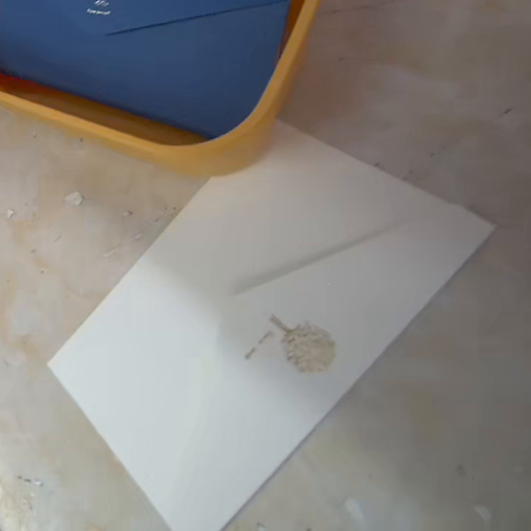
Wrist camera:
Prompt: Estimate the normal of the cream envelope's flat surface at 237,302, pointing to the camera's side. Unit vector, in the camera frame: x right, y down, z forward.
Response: [-0.08, -0.26, -0.96]

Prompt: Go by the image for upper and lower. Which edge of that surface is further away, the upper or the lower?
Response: upper

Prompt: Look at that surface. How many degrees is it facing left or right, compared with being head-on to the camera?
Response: left by 6°

